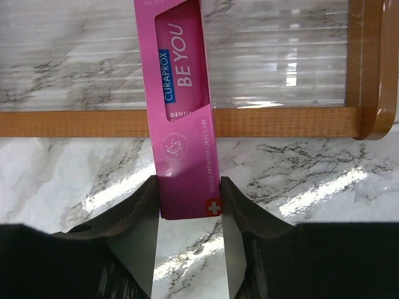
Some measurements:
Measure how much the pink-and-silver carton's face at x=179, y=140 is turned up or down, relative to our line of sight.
Down by 1 degree.

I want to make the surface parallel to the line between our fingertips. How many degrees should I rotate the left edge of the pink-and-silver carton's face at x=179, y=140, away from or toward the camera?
Turn it toward the camera by 1 degree.

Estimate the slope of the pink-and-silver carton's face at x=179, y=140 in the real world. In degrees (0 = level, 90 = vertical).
6 degrees.

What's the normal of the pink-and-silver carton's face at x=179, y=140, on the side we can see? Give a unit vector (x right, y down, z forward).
(-0.03, 0.05, -1.00)

